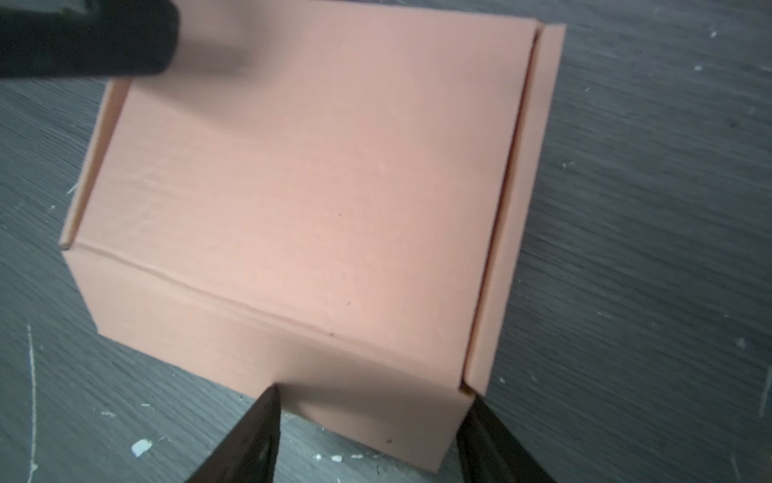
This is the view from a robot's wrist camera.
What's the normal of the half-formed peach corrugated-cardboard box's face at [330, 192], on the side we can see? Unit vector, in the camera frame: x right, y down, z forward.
x=-0.06, y=-0.13, z=-0.99
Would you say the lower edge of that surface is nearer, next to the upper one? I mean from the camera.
yes
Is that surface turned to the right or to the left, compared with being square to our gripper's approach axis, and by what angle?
9° to the left
